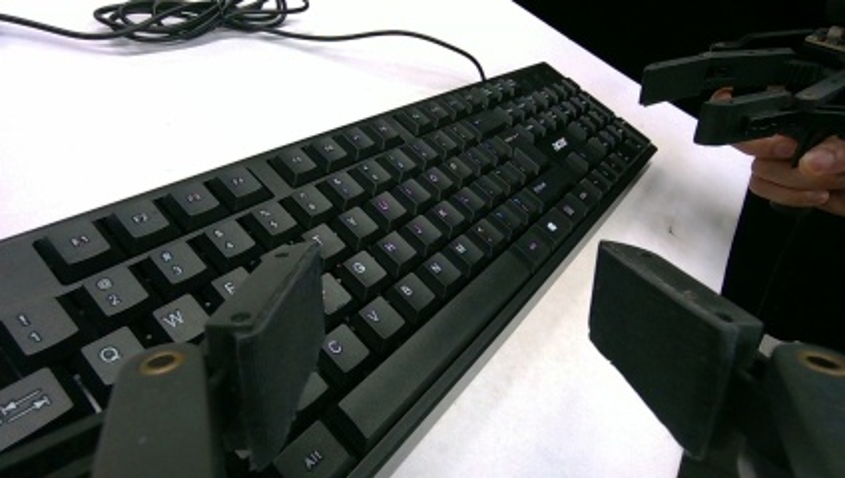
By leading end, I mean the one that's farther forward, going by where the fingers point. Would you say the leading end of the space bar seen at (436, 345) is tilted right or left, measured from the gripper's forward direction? Right.
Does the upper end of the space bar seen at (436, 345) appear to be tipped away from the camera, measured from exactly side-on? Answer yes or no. Yes.
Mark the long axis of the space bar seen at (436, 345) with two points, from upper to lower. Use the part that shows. (519, 260) and (346, 438)
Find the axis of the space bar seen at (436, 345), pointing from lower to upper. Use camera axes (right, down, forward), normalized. x=0.60, y=-0.43, z=0.68
